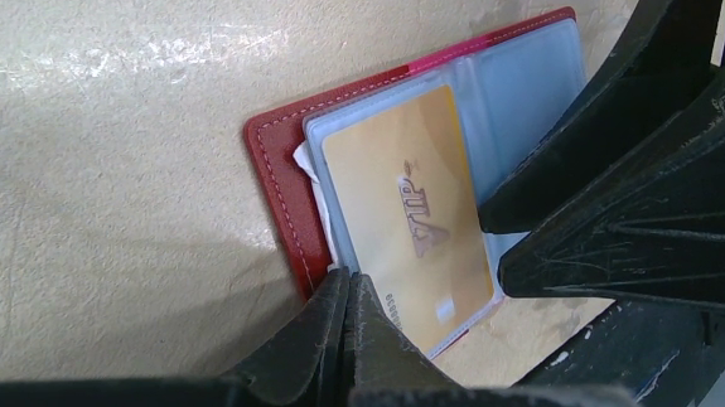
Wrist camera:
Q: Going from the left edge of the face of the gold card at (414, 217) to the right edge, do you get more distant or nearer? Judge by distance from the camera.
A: More distant
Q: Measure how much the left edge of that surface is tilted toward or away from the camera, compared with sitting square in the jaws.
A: 37° toward
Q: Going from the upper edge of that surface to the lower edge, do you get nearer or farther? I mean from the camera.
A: Farther
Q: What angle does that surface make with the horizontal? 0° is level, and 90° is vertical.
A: 1°
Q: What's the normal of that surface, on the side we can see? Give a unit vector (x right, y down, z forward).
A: x=0.59, y=0.11, z=-0.80
